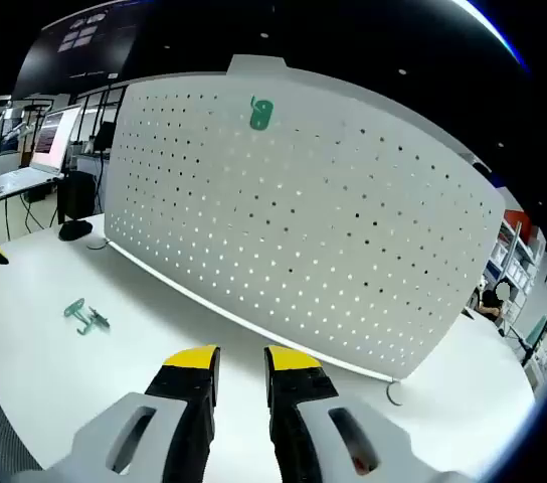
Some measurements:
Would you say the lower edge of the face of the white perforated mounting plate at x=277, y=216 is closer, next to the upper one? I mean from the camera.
No

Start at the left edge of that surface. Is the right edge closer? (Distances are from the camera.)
Yes

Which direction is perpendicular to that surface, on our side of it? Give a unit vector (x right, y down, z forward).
x=-0.25, y=0.25, z=-0.93

